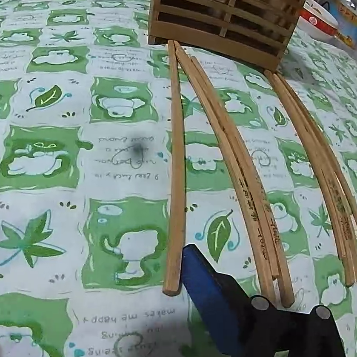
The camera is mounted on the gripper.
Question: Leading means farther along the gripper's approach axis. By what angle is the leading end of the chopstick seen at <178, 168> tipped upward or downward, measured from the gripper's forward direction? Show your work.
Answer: Ends: upper <170, 40>; lower <169, 295>
Axis, lower to upper (right, down, forward): [0.01, -0.82, 0.57]
Fingers: [-0.39, -0.28, 0.88]
Result: 42° upward

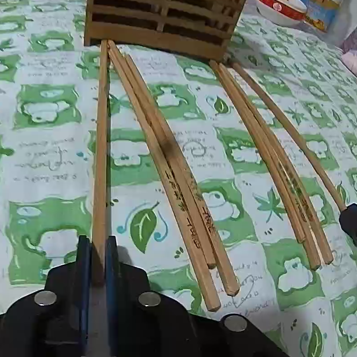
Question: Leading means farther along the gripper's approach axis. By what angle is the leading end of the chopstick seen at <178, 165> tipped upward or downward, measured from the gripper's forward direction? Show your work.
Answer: Ends: upper <112, 39>; lower <231, 296>
Axis, lower to upper (right, down, forward): [-0.36, -0.81, 0.46]
Fingers: [-0.29, -0.28, 0.92]
Result: 40° upward

